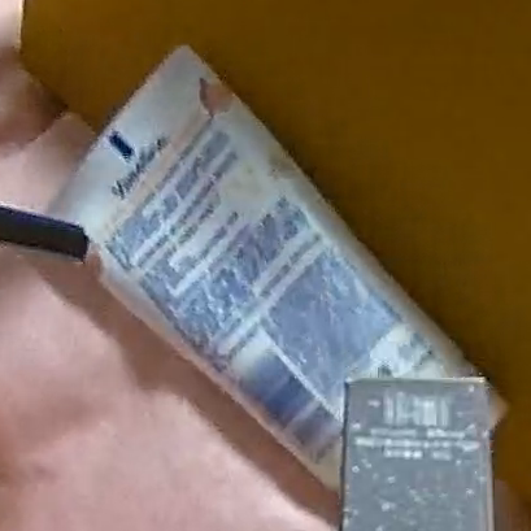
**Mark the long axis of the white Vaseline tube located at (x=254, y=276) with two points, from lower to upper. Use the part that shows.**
(x=409, y=435) and (x=101, y=117)

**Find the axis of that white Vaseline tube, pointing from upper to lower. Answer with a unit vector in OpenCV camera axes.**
[0.69, 0.71, -0.09]

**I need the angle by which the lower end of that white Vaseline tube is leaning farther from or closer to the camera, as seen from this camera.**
Closer to the camera by 6°.

